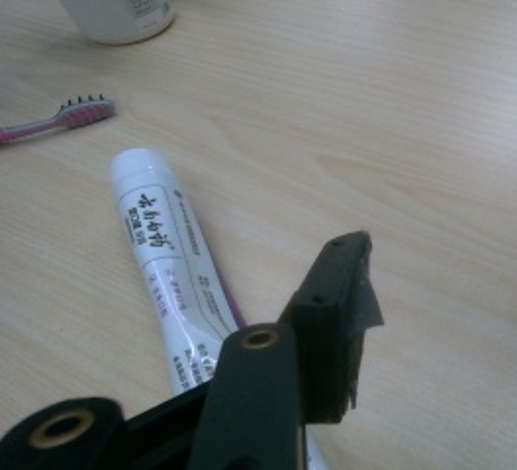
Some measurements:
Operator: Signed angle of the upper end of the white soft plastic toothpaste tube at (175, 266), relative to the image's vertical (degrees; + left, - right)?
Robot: 20
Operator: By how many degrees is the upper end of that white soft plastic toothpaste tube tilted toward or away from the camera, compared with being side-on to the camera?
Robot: Away from the camera by 40 degrees.
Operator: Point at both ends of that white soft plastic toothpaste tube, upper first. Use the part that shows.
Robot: (133, 149) and (216, 378)
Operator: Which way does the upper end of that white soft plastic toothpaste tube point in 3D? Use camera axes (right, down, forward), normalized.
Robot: x=-0.34, y=-0.72, z=0.61
